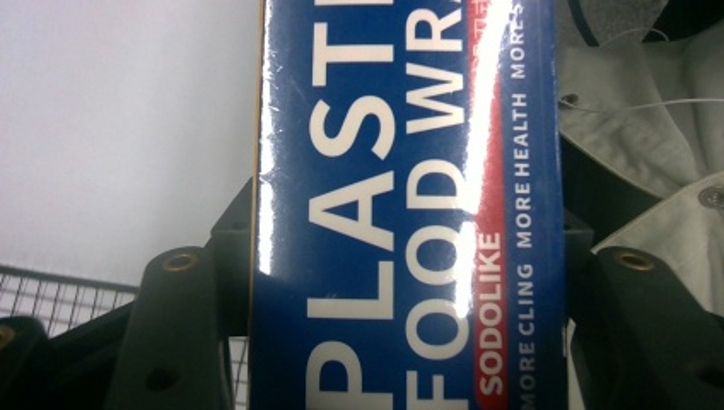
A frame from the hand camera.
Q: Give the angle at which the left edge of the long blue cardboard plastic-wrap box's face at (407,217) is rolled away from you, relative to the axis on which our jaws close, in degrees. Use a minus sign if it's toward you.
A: 3
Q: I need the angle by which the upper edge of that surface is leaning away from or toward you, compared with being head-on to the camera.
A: Away by 4 degrees
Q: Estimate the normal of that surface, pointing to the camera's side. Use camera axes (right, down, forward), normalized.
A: (-0.05, -0.11, -0.99)
